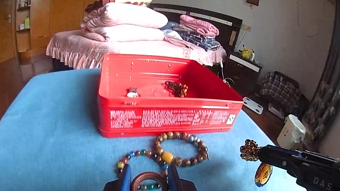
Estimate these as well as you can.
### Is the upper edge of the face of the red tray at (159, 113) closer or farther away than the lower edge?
Closer

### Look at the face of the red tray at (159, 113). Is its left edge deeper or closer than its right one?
Closer

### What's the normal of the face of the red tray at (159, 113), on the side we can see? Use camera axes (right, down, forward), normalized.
(0.31, 0.48, -0.82)

